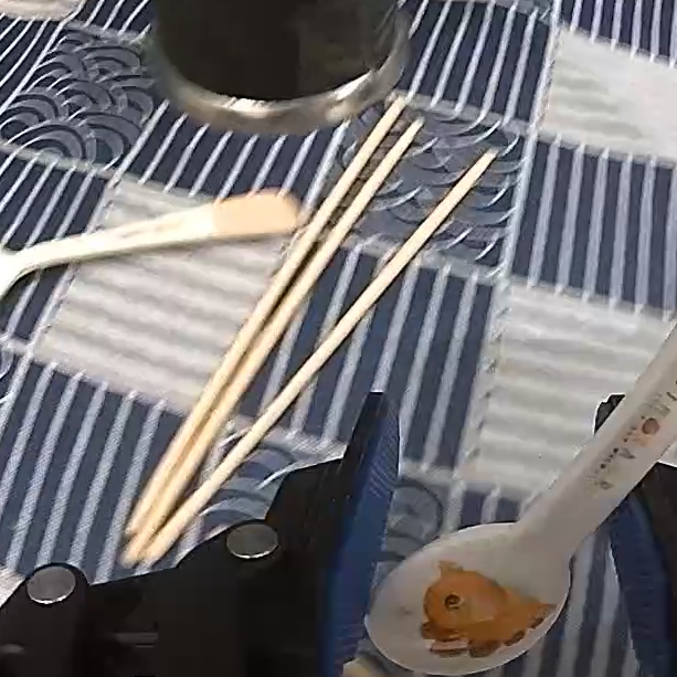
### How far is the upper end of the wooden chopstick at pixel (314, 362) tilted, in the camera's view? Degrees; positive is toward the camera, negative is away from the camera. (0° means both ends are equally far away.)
-19

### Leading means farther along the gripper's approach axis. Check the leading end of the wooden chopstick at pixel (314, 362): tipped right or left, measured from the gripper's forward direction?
right

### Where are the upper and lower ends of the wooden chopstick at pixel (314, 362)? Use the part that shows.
(494, 153) and (141, 572)

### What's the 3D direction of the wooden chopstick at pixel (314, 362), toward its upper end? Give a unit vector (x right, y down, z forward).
x=0.61, y=-0.72, z=0.32

